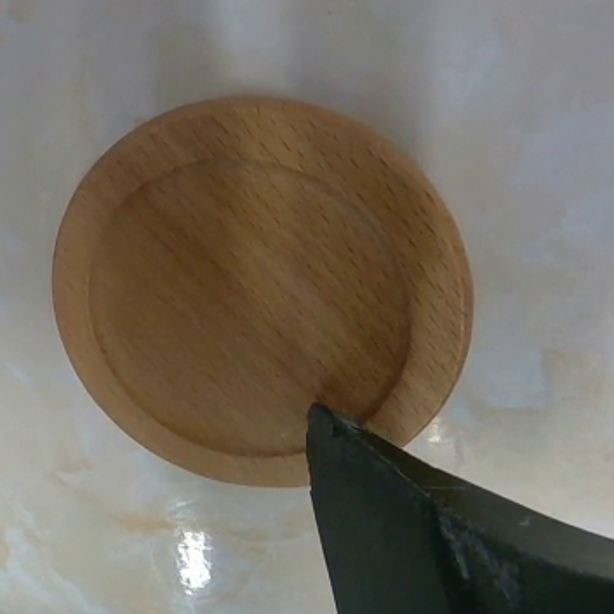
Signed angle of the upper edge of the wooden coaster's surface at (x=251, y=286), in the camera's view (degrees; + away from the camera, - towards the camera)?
-20

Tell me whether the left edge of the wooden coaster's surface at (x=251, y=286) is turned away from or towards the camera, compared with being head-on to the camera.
Away from the camera.

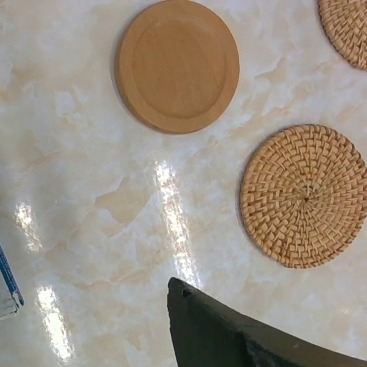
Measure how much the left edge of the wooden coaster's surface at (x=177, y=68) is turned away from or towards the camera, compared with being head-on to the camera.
26° towards the camera.

